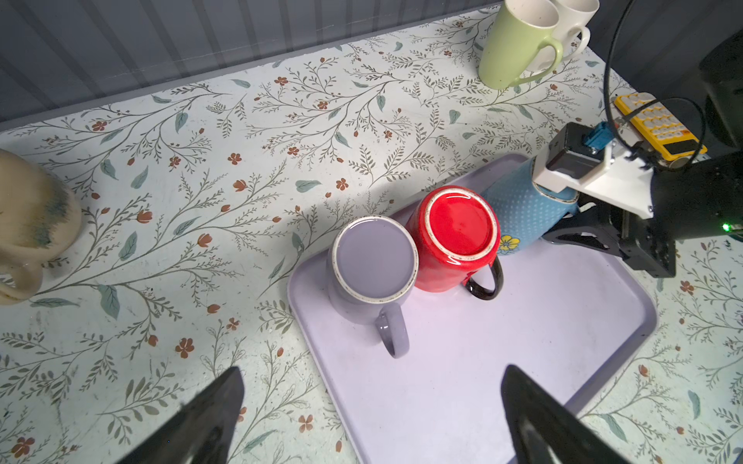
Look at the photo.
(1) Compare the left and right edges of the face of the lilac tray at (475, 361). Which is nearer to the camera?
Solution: Left
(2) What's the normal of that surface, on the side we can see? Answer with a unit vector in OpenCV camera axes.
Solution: x=0.12, y=-0.40, z=-0.91
